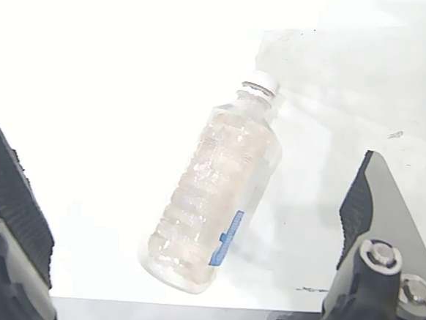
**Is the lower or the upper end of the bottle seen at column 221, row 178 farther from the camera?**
upper

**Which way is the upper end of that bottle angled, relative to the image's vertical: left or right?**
right

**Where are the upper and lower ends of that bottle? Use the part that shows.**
column 267, row 73 and column 173, row 286

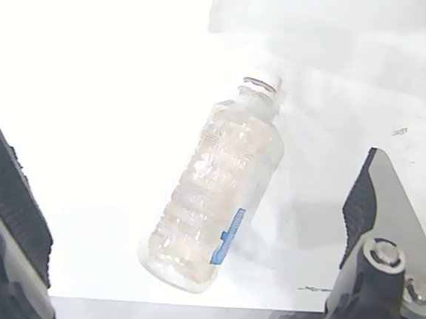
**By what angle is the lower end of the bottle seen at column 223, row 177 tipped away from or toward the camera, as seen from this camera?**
1 degree toward

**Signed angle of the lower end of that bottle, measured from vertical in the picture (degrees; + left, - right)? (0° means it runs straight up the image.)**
27

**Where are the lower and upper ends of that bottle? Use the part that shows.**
column 169, row 284 and column 275, row 73

